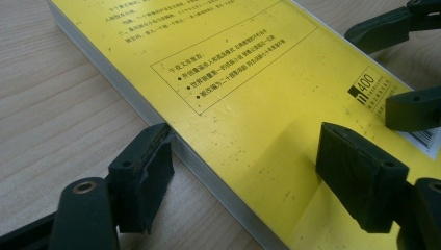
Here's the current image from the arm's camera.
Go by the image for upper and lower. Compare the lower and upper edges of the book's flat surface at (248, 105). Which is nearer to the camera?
The lower edge
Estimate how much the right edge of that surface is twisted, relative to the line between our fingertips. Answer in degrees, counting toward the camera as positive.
-14
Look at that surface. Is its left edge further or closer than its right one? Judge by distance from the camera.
Closer
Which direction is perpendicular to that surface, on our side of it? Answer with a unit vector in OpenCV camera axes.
[0.24, -0.48, -0.85]
